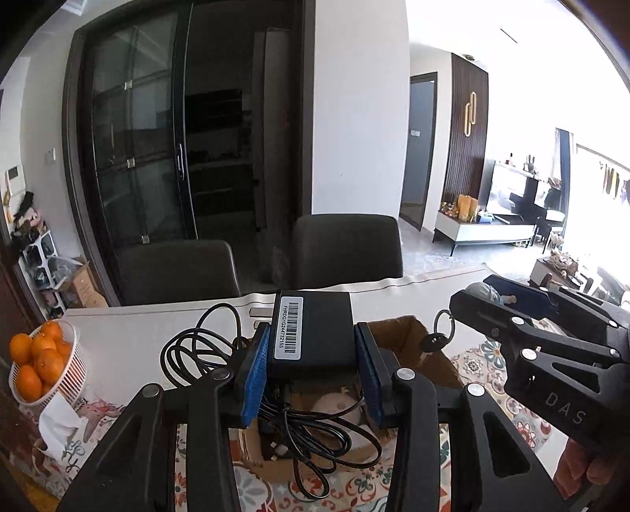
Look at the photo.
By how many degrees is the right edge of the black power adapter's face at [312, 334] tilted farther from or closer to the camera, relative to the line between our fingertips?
3 degrees farther from the camera.
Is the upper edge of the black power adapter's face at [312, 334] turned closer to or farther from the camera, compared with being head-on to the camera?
Farther from the camera.
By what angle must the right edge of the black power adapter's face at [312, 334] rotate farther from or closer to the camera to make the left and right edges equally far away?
Turn it 4 degrees closer to the camera.
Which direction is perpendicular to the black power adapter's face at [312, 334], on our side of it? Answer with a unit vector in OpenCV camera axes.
[0.07, -0.74, -0.67]
